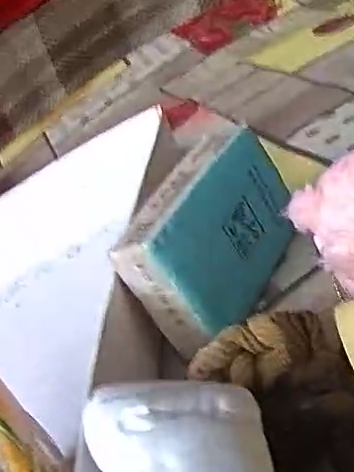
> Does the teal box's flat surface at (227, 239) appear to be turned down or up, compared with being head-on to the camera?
up
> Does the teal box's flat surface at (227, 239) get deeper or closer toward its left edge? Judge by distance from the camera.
closer
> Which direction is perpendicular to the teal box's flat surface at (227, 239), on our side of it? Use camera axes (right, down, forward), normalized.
x=0.63, y=-0.20, z=-0.75
